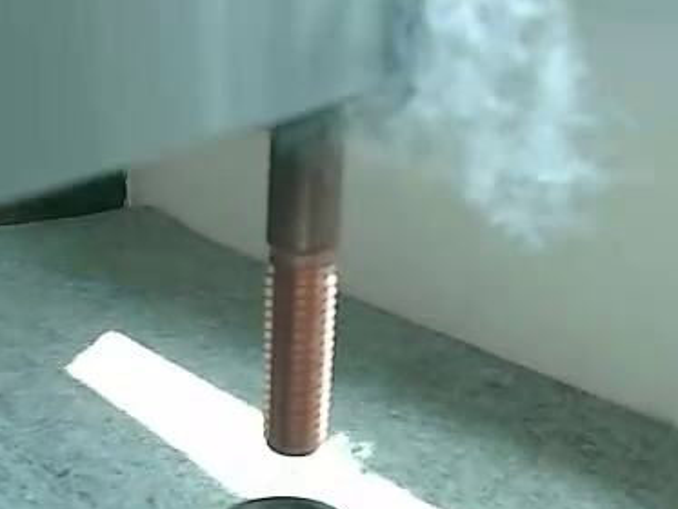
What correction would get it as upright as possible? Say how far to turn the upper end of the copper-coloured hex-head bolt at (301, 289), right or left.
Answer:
Turn it right by 2 deg
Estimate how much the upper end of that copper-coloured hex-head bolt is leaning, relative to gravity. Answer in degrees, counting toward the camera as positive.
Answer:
2
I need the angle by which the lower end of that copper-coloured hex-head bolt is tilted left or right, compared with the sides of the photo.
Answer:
Left by 2 deg
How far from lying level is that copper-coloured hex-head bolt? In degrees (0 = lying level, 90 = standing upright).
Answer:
87 deg
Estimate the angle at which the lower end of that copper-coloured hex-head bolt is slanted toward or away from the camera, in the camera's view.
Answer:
Away by 23 deg
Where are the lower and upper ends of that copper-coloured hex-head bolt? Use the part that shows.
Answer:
(295, 455) and (309, 110)
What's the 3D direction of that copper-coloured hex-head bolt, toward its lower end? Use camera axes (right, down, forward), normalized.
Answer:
x=-0.06, y=0.94, z=0.33
